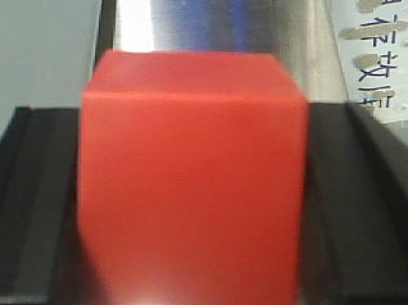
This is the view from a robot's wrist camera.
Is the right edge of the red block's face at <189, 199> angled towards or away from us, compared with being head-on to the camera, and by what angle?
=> Away by 4 deg.
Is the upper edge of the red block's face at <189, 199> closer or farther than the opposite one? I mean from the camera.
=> Closer.
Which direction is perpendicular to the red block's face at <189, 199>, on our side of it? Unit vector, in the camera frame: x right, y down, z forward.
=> (0.08, 0.37, -0.93)
